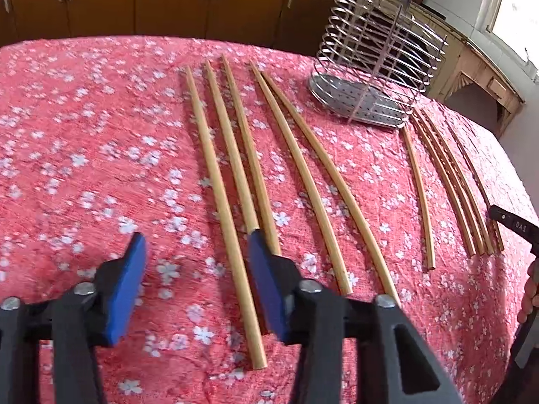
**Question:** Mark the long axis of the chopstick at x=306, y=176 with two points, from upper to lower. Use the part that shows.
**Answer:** x=250, y=62 and x=347, y=294

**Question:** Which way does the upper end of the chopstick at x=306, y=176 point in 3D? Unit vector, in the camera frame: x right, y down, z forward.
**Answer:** x=-0.25, y=-0.84, z=0.49

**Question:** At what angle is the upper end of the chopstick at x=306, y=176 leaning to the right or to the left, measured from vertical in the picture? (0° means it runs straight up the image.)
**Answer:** 23 degrees left

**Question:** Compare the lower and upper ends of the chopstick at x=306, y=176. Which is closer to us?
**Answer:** lower

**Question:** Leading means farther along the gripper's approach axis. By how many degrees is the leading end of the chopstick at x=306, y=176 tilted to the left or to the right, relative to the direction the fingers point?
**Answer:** 7 degrees left

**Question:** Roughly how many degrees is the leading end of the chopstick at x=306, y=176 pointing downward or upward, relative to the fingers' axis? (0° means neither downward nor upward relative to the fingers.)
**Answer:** 35 degrees up

